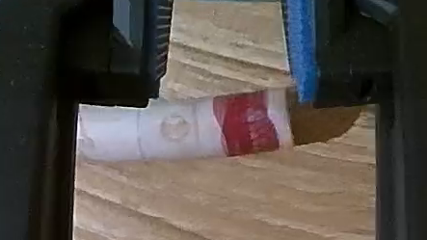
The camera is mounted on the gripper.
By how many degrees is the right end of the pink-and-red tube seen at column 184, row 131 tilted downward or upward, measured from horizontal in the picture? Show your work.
Ends: right column 292, row 118; left column 76, row 135
Result: 5 deg up
